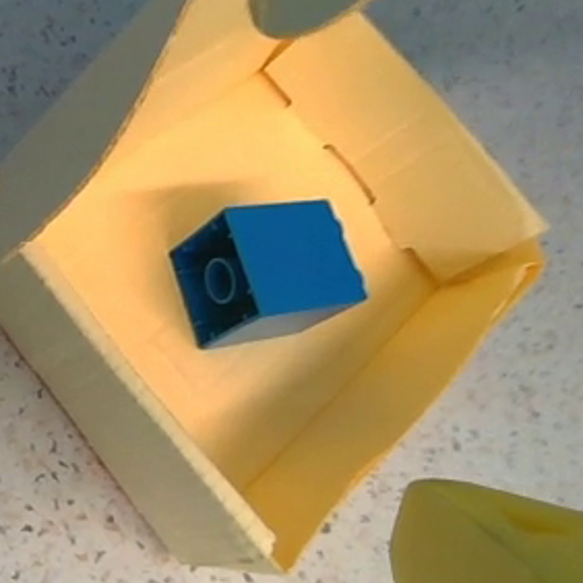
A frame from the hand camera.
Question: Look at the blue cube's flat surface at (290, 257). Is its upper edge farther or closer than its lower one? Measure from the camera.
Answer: farther

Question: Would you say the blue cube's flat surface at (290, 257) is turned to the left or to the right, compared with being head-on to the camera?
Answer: right

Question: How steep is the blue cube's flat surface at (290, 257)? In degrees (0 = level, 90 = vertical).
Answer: 2°

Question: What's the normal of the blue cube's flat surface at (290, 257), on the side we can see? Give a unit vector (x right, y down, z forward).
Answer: (0.59, -0.30, -0.75)

